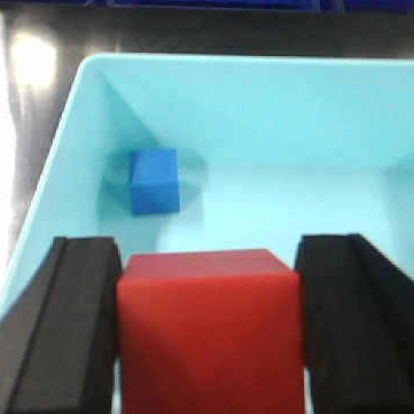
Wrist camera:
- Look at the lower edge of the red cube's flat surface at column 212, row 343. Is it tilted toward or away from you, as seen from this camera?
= away from me
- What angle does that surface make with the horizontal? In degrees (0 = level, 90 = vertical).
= 54°
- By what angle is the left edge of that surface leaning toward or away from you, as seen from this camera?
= toward me by 2°
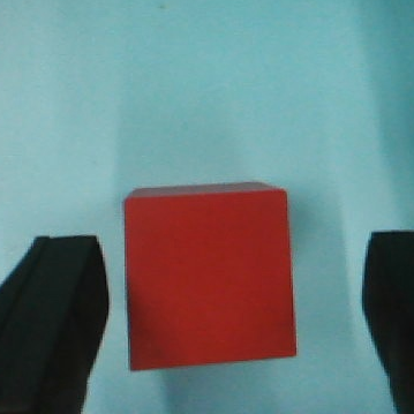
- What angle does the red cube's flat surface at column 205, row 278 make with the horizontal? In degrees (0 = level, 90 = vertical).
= 3°
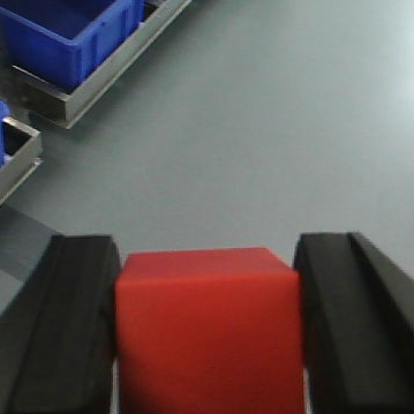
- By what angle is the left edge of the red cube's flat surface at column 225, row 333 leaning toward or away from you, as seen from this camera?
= toward me by 7°
